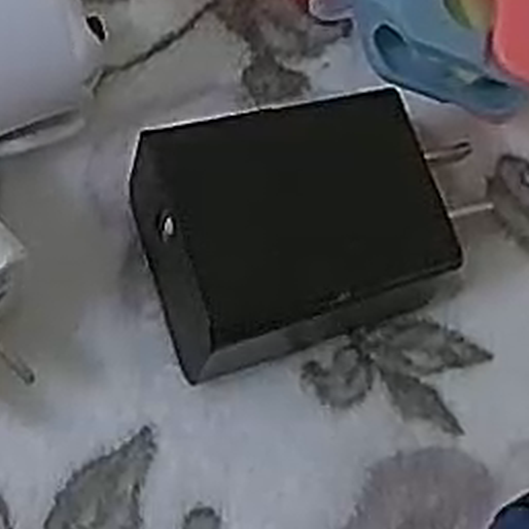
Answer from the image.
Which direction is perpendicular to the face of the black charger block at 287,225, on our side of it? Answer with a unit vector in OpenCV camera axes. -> x=0.23, y=-0.34, z=-0.91
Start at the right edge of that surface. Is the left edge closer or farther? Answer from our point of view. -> Closer
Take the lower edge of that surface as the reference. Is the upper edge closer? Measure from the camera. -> No
